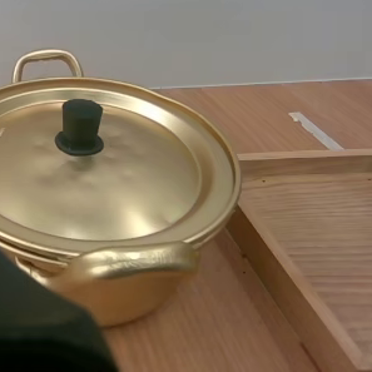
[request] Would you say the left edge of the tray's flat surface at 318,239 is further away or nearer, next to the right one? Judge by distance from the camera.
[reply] nearer
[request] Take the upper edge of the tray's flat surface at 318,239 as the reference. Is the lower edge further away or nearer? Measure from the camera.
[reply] nearer
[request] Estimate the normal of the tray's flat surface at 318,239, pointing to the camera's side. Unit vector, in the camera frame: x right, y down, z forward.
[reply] [0.16, -0.79, -0.59]
